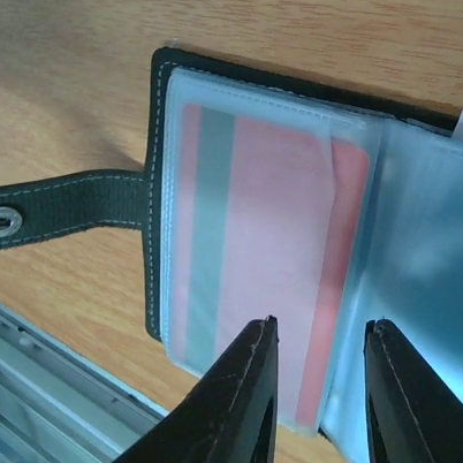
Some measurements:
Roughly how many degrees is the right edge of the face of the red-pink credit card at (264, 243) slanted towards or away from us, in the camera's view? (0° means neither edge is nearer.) 35° towards.
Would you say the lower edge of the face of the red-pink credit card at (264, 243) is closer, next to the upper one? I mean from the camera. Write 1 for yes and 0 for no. 0
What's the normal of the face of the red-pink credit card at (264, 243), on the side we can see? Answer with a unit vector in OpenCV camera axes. (-0.60, 0.32, -0.73)
